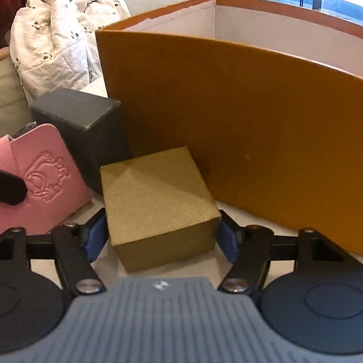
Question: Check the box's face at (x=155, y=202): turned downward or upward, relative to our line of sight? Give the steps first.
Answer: Normal (right, down, forward): [-0.01, -0.64, -0.77]
Result: Up.

